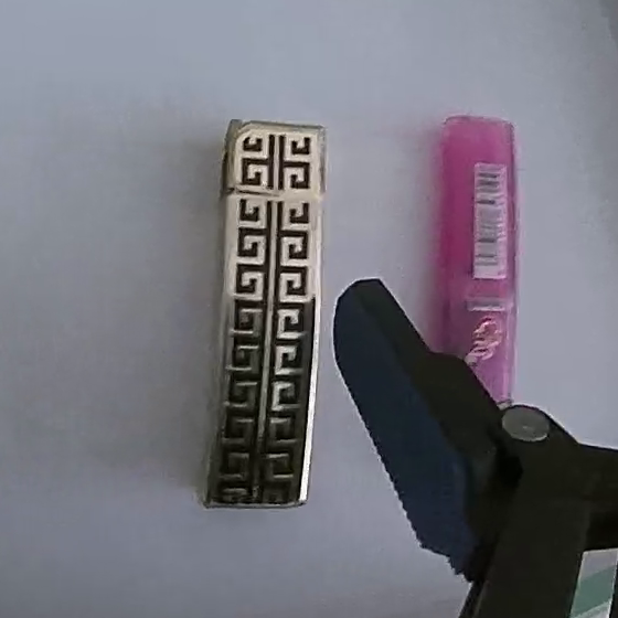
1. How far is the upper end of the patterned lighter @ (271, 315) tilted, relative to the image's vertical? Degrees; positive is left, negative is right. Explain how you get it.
Ends: upper (279, 120); lower (252, 508)
Result: -4
